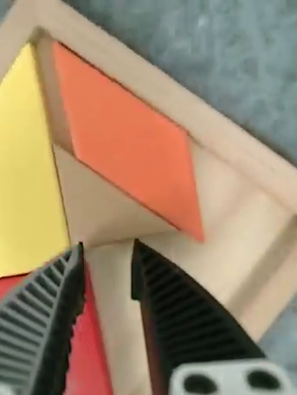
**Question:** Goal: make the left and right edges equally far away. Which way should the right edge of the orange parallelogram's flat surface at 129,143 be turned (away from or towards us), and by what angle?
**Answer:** 0°.

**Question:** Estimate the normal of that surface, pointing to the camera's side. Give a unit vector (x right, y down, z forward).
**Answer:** (0.05, 0.14, -0.99)

